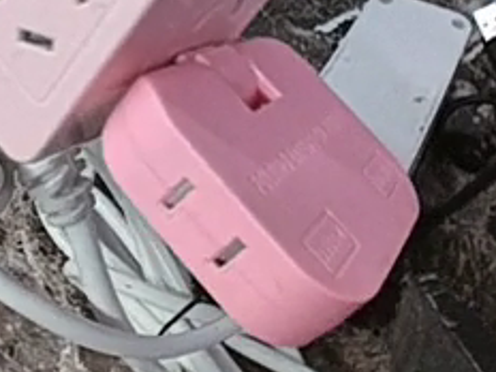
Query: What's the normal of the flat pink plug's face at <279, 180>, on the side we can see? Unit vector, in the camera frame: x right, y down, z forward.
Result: [0.59, -0.57, -0.57]
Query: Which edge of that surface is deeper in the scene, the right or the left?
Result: right
